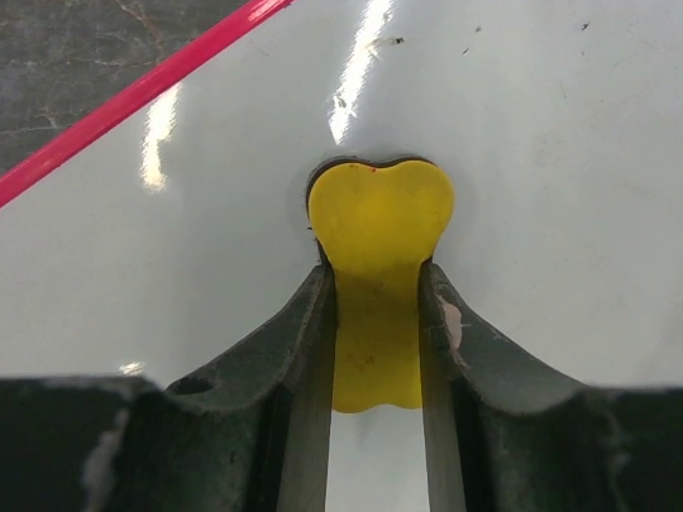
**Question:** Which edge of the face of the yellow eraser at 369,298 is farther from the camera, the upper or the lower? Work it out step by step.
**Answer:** Normal (right, down, forward): [-0.01, 0.27, -0.96]
Result: The lower edge

